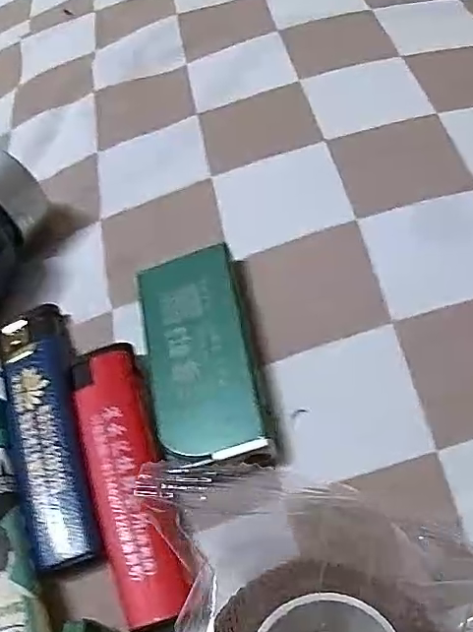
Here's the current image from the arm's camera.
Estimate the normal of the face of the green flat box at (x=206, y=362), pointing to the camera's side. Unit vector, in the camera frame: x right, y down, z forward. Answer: (-0.24, -0.50, -0.83)
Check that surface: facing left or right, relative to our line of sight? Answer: left
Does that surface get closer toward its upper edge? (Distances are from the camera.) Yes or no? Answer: no
